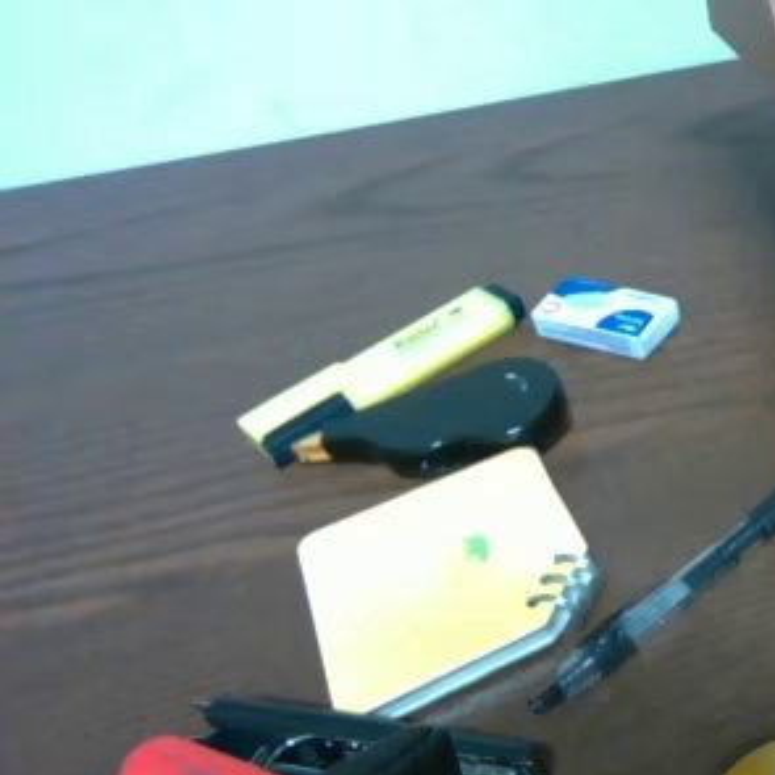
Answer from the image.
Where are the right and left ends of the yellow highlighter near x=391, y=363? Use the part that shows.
x=517, y=295 and x=250, y=440
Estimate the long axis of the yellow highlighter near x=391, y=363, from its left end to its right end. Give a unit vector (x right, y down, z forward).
(0.81, -0.52, 0.25)
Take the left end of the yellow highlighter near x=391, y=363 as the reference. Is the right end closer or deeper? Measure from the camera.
Deeper.
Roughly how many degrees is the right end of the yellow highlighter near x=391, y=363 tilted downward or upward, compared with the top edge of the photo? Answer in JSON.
{"direction": "up", "degrees": 29}
